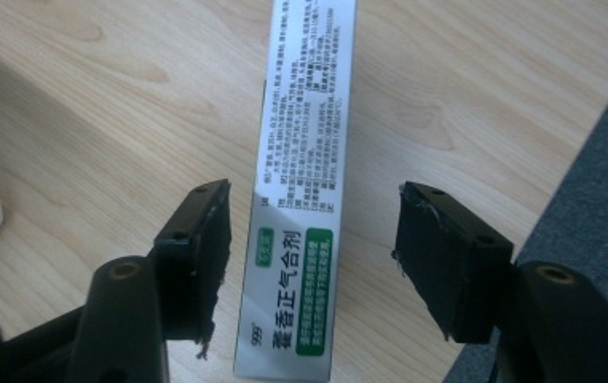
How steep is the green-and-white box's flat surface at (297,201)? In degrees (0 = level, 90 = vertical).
0°
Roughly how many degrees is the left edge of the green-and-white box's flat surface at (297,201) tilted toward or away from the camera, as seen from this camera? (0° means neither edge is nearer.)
3° toward
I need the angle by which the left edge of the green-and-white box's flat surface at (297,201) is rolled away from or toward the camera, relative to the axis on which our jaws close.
0°
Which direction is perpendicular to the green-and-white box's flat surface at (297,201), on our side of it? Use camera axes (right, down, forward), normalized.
[0.07, -0.13, -0.99]
